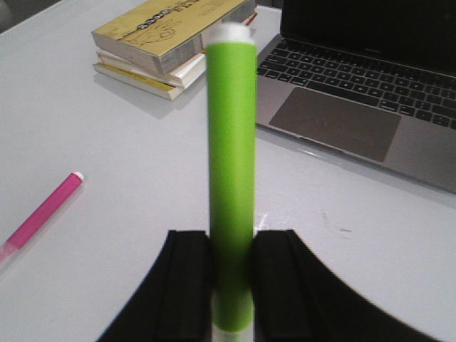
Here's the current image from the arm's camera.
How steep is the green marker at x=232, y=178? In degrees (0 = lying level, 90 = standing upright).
56 deg.
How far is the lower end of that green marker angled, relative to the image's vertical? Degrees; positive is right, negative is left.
0
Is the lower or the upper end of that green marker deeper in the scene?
The lower end.
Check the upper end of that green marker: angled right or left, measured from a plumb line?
Right.
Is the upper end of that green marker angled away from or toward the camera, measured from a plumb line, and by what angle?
Away from the camera by 33 deg.
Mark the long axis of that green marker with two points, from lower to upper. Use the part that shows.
x=231, y=340 and x=233, y=23
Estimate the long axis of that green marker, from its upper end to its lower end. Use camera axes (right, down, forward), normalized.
(0.00, 0.96, 0.29)
